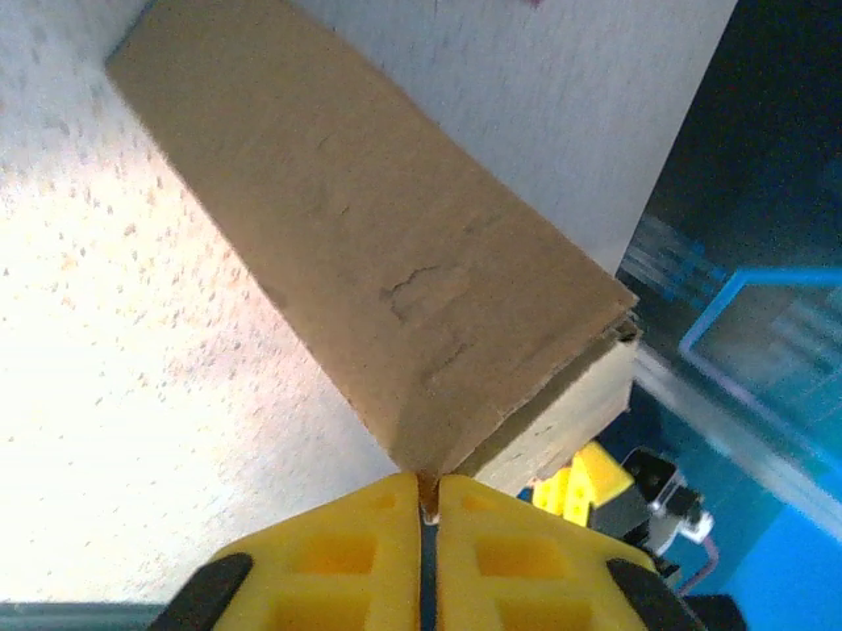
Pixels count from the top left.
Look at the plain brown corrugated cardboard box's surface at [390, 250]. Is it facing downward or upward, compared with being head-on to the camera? up
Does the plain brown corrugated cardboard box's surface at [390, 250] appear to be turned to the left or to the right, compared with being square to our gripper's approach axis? left
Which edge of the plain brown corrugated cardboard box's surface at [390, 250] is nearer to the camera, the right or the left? right
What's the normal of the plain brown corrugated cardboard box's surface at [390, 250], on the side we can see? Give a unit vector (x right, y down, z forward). [-0.34, -0.17, -0.92]
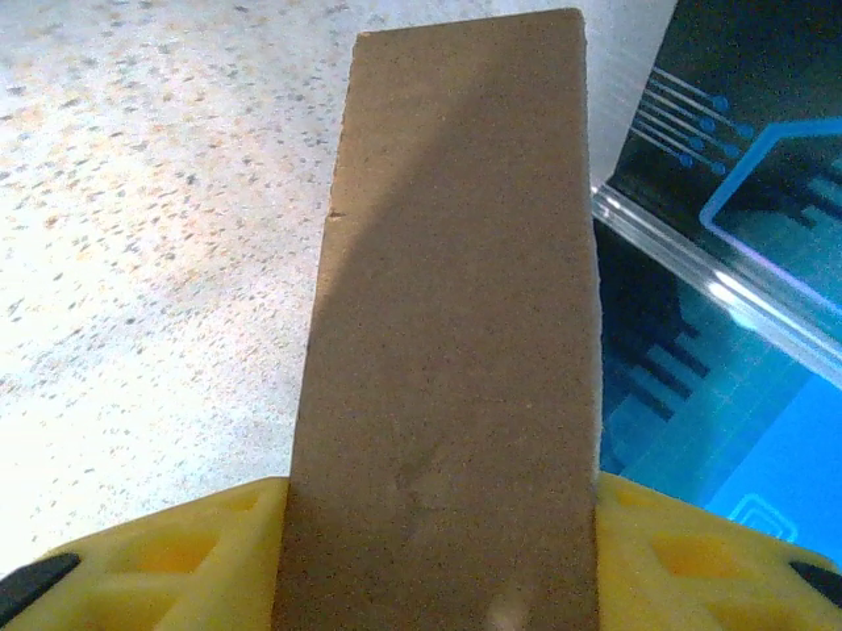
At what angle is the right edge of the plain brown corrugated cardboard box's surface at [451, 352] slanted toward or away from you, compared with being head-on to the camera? toward by 8 deg
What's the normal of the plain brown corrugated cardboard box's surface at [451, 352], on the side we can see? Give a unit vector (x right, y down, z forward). [-0.18, -0.34, -0.92]
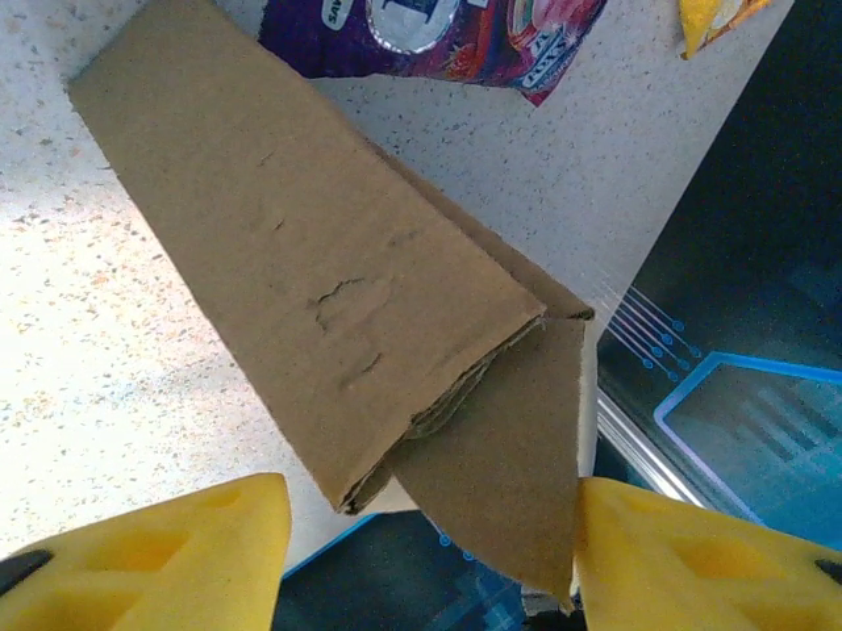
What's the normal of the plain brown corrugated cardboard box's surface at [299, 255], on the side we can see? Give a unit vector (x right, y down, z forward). [-0.33, -0.28, -0.90]
